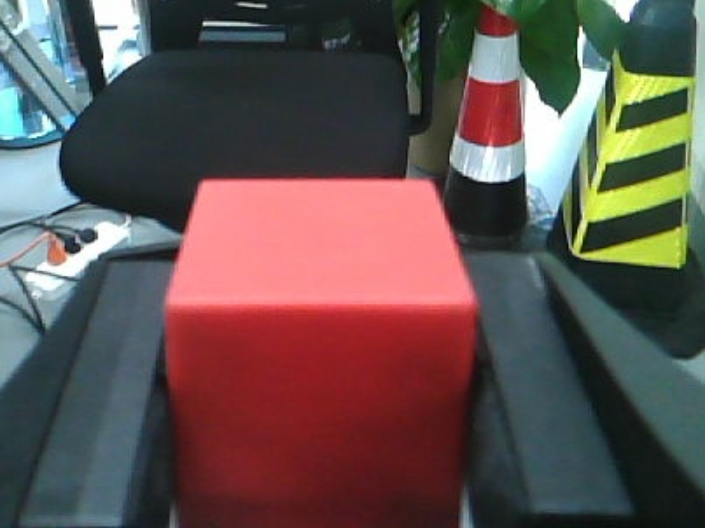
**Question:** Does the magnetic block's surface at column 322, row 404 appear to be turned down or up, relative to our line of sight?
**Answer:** down

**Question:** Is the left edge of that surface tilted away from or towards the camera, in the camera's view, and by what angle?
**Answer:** towards the camera by 2 degrees

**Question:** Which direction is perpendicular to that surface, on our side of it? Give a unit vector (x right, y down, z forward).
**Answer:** x=0.05, y=0.54, z=-0.84

